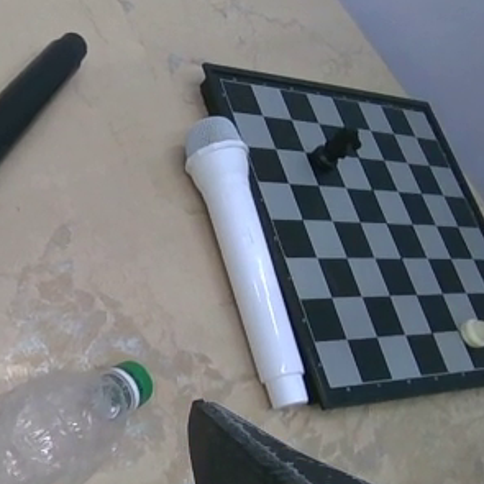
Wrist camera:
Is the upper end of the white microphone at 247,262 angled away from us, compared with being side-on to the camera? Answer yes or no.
Yes.
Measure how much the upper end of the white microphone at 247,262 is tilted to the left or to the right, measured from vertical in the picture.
To the left by 16 degrees.
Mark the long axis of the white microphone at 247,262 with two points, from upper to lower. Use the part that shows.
205,118 and 289,407
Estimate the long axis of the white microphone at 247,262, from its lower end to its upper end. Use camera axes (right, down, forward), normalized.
(-0.27, -0.92, 0.28)
